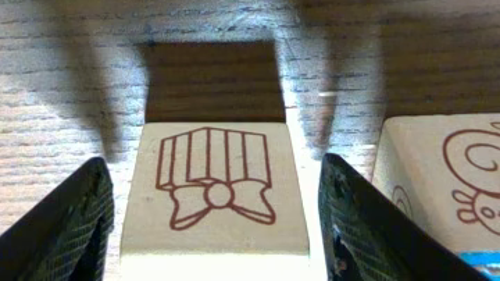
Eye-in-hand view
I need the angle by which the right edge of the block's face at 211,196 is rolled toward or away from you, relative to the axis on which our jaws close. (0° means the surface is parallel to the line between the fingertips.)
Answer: Toward by 1 degree
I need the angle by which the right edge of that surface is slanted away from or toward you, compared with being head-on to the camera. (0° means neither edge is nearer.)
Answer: 0 degrees
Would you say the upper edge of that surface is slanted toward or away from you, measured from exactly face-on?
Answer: Away
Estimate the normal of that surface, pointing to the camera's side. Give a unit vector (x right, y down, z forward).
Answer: (0.05, -0.66, -0.75)
